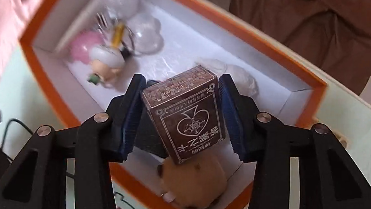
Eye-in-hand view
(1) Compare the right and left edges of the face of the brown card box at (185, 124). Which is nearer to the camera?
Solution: Left
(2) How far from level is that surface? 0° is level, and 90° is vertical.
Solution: 46°
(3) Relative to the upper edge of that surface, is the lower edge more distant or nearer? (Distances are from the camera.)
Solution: More distant
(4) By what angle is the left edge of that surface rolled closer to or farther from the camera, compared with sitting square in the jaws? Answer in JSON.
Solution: {"direction": "closer", "degrees": 22}
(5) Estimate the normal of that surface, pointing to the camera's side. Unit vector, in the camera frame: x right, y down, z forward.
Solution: (0.40, 0.49, -0.78)
